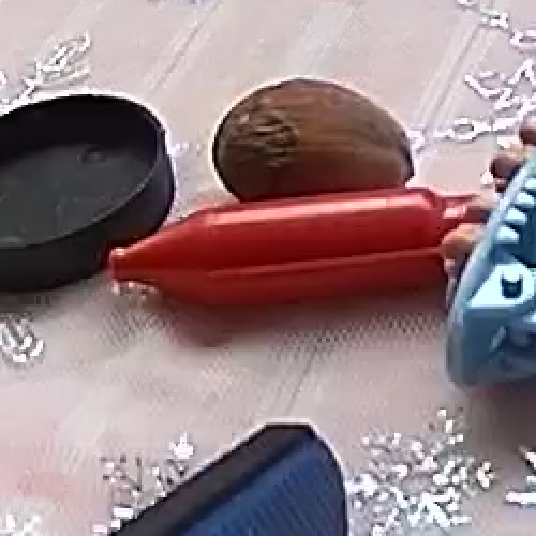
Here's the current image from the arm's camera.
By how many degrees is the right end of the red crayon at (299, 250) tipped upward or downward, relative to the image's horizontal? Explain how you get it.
Ends: right (489, 228); left (110, 272)
Result: 7° up
